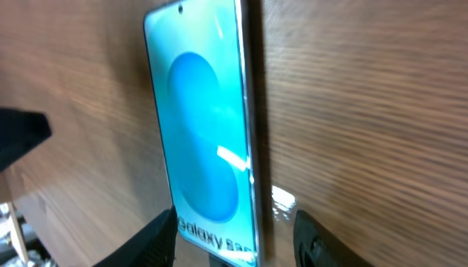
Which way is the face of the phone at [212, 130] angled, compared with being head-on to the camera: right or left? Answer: left
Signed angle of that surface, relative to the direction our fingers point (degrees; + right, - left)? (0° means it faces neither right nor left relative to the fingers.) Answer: -37
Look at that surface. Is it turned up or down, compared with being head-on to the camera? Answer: down
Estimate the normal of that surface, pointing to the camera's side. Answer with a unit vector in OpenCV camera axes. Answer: [-0.60, 0.25, -0.76]
